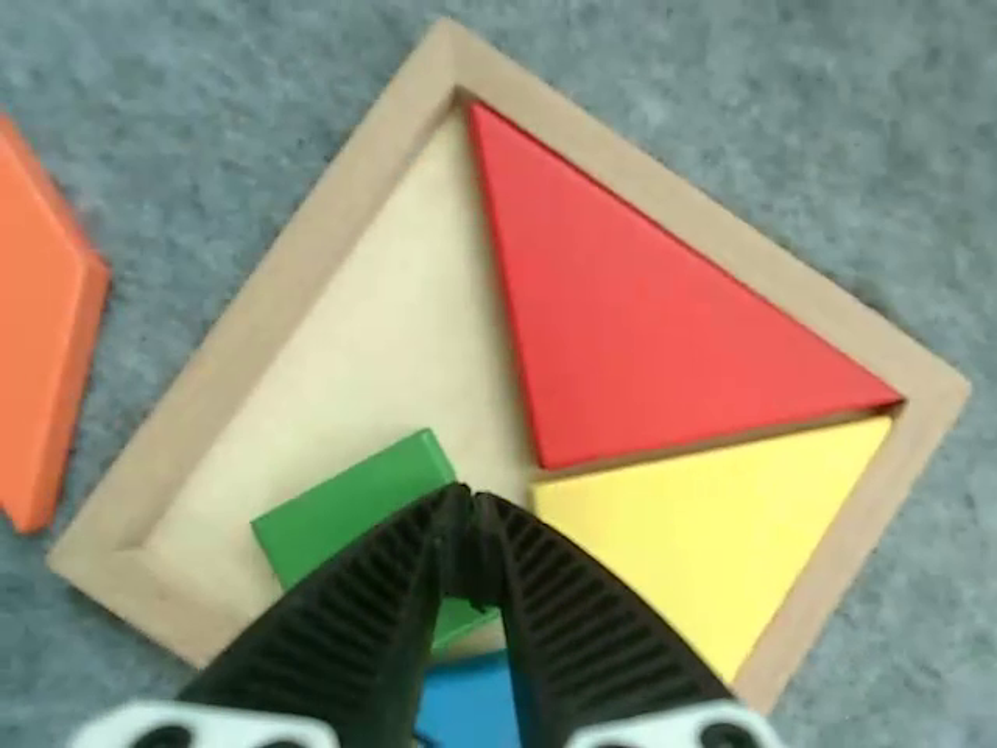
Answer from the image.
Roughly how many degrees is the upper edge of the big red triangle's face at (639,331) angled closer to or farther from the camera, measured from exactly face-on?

Farther by 7 deg

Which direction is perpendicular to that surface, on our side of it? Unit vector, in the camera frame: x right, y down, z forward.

[0.06, -0.06, -1.00]

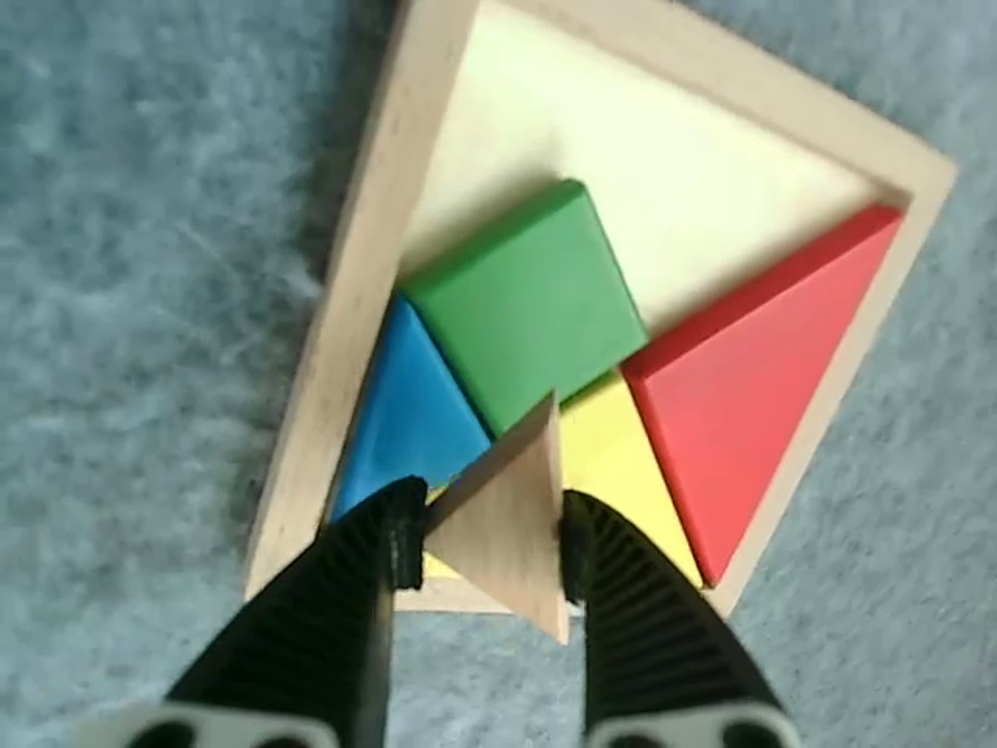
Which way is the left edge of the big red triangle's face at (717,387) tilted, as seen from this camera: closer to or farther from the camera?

Closer

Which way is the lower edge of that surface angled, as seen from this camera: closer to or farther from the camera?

Farther

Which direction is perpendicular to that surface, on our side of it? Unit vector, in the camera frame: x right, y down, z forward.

[0.36, 0.40, -0.84]

